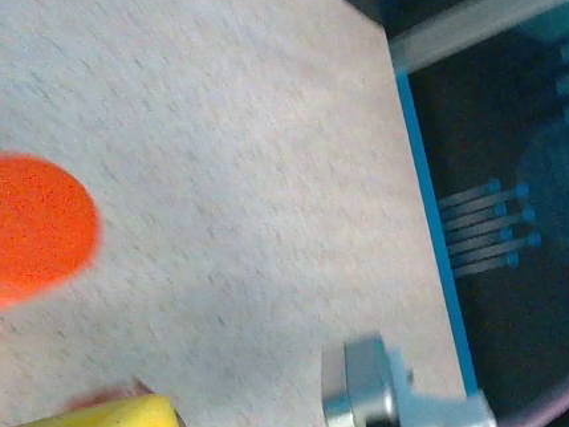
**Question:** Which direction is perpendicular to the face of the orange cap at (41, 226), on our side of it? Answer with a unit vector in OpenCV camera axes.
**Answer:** [0.72, -0.27, -0.64]

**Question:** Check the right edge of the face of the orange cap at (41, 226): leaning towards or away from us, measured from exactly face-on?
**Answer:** Away from us.

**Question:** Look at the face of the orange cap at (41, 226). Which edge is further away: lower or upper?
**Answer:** The upper edge.

